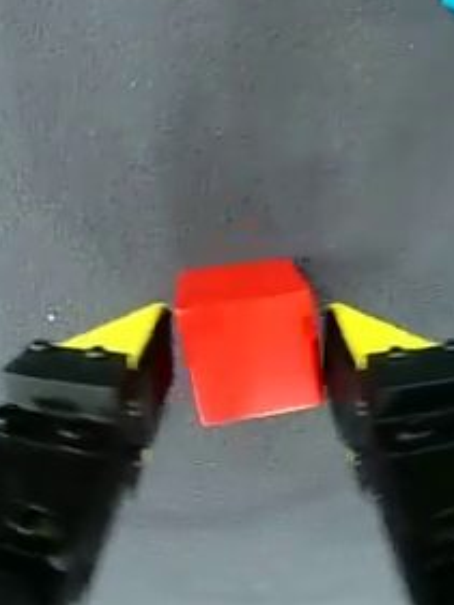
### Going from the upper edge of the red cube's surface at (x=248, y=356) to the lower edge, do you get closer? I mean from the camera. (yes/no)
no

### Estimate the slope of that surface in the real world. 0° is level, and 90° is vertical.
6°

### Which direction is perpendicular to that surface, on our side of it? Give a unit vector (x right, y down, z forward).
[-0.01, 0.41, -0.91]

